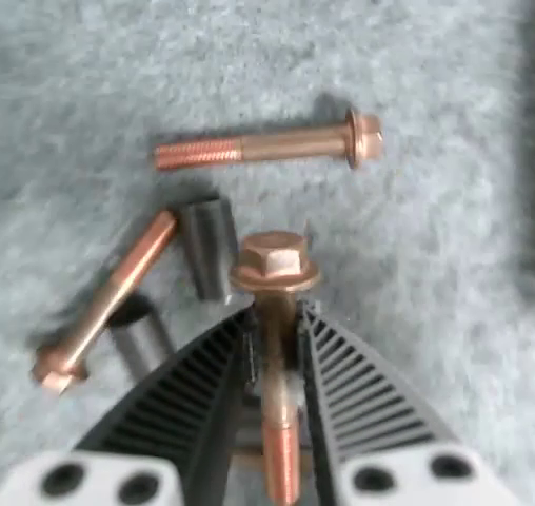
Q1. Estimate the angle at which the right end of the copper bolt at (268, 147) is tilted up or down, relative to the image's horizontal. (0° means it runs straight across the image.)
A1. up by 5°

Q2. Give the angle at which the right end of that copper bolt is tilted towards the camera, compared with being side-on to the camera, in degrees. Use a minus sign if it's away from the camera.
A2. 0

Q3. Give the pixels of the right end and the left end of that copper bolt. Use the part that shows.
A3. (381, 137) and (154, 156)

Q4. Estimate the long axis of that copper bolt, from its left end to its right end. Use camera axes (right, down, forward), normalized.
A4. (1.00, -0.09, -0.02)

